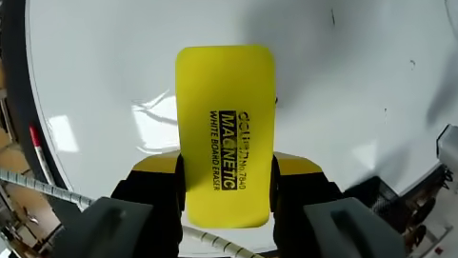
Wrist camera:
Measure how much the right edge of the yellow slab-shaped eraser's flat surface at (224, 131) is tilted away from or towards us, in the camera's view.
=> Towards us by 2 degrees
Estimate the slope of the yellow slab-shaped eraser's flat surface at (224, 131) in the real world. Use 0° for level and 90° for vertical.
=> 7 degrees
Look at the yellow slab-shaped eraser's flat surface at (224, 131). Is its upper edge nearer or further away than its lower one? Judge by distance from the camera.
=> Nearer
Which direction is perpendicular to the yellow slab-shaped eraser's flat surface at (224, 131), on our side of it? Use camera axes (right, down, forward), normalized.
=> (-0.01, 0.26, -0.97)
